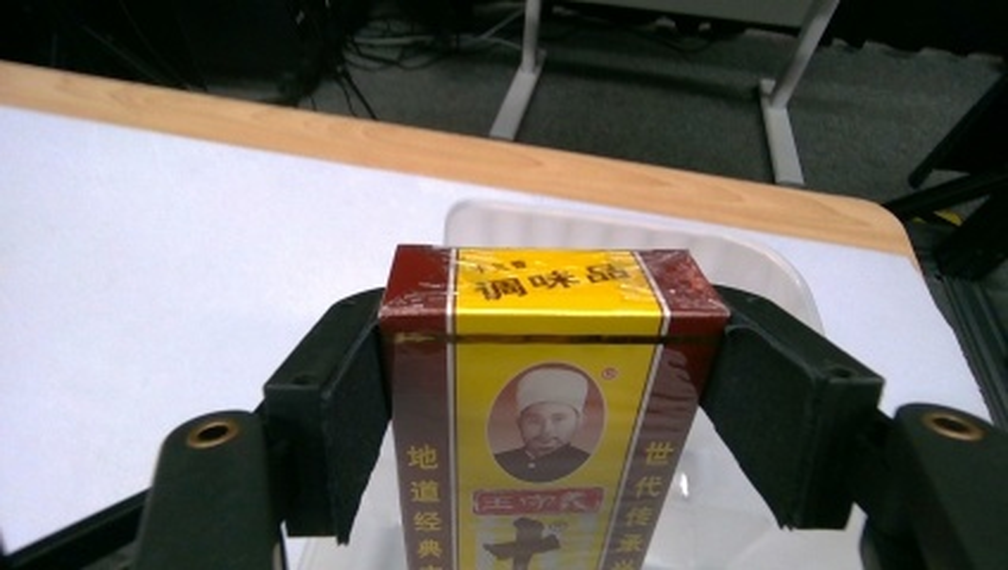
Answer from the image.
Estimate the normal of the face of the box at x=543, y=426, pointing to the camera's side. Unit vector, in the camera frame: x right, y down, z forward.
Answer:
x=0.04, y=0.46, z=-0.89
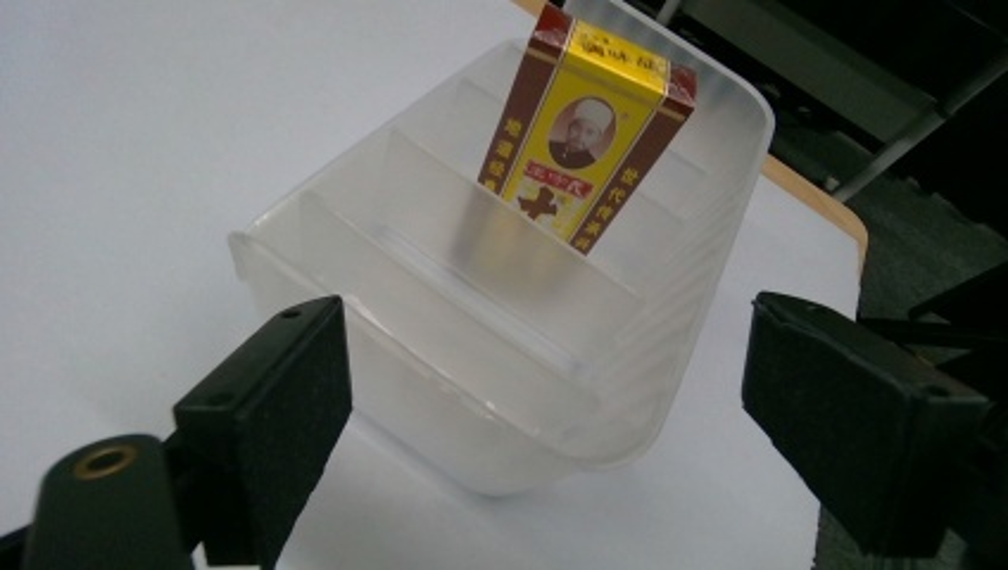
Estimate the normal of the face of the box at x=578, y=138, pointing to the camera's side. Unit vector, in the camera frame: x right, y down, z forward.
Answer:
x=-0.23, y=0.77, z=-0.59
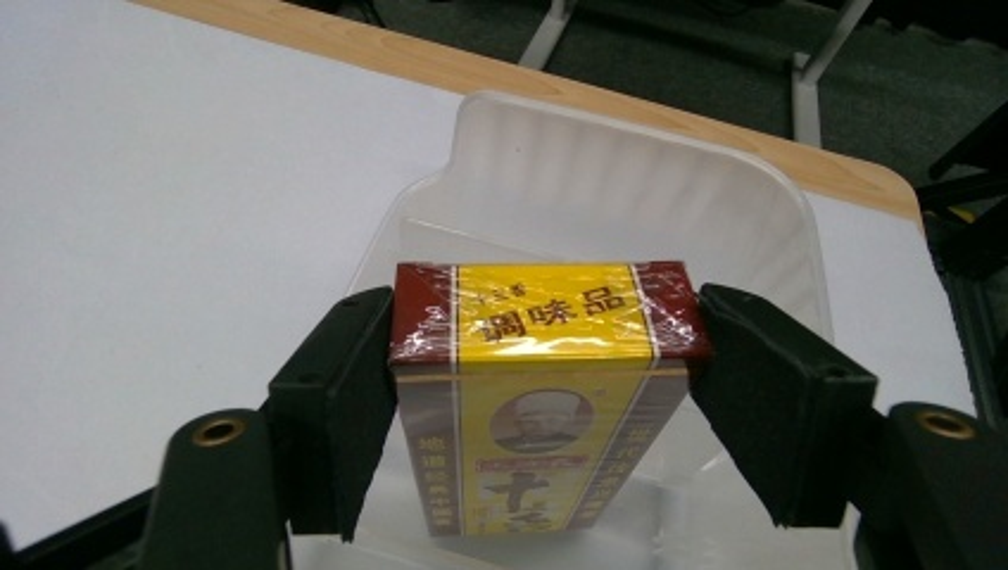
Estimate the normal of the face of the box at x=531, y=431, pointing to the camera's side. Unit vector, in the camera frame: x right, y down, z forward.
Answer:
x=0.07, y=0.75, z=-0.66
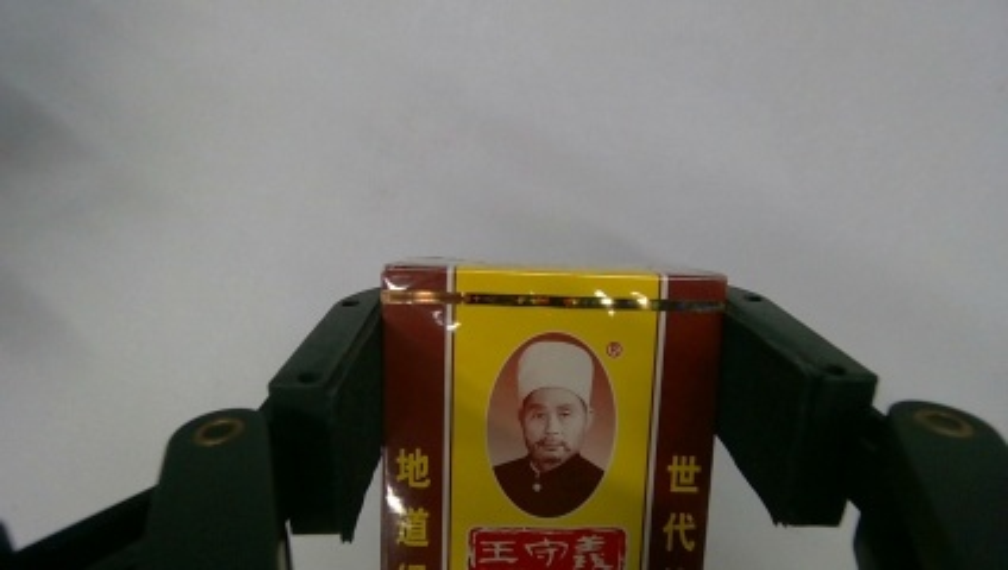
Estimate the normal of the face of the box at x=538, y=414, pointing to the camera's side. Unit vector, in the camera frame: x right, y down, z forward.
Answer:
x=0.01, y=0.08, z=-1.00
